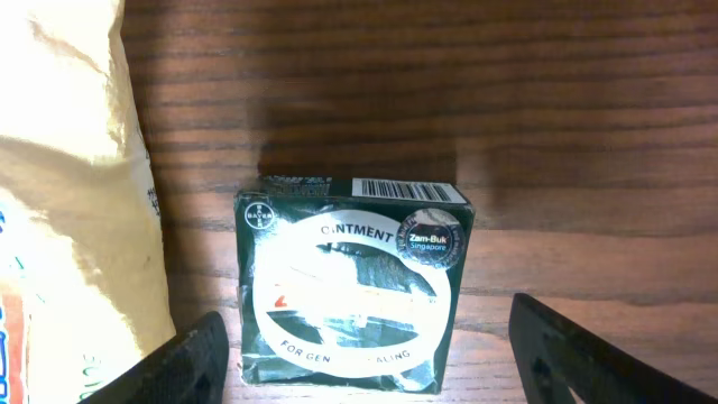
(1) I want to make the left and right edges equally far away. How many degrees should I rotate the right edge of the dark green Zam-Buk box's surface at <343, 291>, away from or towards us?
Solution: turn it away from us by 5°
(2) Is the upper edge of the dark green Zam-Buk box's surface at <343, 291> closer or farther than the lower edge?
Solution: closer
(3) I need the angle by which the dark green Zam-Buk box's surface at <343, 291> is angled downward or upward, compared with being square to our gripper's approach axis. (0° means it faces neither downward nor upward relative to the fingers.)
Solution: up by 11°
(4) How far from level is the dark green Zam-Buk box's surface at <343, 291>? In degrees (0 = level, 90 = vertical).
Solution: 4°
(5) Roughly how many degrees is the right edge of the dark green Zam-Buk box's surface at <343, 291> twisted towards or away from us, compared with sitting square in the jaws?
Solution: towards by 3°
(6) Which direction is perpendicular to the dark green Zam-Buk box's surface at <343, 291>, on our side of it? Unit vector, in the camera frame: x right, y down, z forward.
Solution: [-0.04, 0.24, -0.97]
